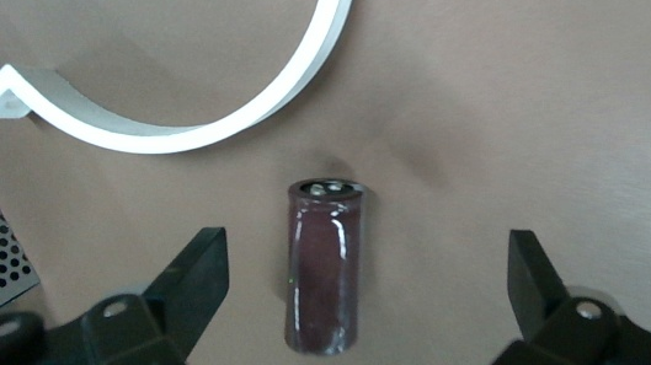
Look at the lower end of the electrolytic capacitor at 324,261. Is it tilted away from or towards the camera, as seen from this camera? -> Away
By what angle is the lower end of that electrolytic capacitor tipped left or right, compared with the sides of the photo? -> Left by 3 degrees
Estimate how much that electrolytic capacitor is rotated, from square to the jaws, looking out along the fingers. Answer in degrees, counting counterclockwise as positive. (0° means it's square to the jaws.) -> -4
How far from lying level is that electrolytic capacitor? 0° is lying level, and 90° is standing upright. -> 2 degrees
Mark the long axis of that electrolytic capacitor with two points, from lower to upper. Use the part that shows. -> 320,354 and 328,179
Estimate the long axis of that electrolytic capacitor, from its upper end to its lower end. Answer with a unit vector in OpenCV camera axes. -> x=-0.03, y=0.96, z=0.27
